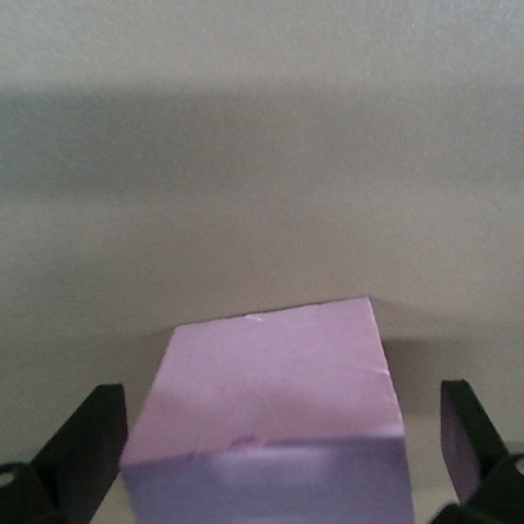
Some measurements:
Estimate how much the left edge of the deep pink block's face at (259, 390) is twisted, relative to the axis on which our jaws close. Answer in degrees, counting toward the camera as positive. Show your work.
Normal (right, down, forward): (-0.18, -0.91, -0.38)
Line between the fingertips: (0.99, -0.01, -0.10)
Result: -8

